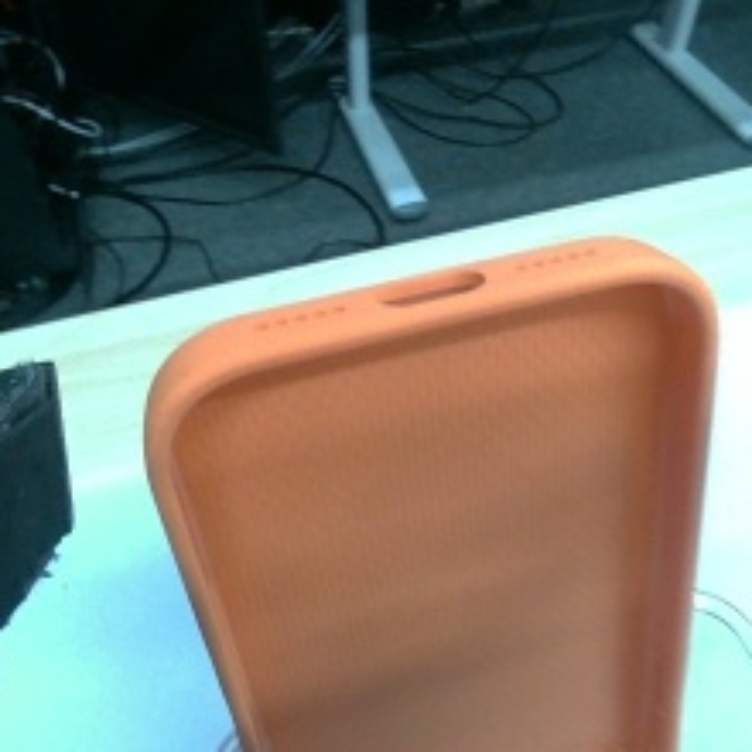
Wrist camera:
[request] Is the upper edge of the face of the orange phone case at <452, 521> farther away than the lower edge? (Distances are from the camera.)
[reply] no
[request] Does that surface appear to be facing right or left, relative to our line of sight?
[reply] right
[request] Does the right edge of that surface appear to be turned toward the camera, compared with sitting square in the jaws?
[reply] no
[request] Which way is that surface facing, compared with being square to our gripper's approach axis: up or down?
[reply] down
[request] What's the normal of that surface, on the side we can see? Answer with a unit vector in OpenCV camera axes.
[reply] x=0.20, y=0.50, z=-0.85
